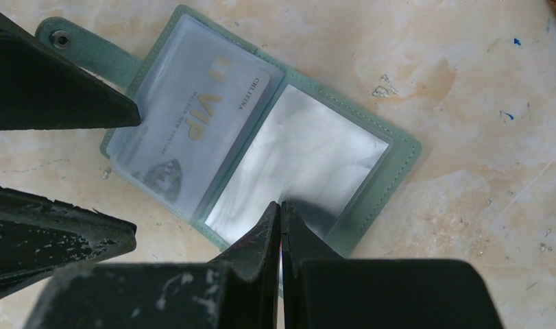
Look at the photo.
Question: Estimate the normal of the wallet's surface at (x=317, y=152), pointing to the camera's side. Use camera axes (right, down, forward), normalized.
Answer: [-0.14, -0.02, -0.99]

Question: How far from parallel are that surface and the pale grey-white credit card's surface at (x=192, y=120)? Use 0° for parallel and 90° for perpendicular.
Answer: 6°

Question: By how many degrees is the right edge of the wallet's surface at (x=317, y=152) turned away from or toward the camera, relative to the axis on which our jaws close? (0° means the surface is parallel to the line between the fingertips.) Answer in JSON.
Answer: {"direction": "toward", "degrees": 6}

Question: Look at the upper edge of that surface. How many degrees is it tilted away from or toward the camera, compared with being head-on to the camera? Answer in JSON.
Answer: {"direction": "away", "degrees": 3}

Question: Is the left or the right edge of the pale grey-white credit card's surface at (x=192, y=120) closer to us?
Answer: right

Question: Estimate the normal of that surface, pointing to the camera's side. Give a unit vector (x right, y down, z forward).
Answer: [-0.24, -0.02, -0.97]

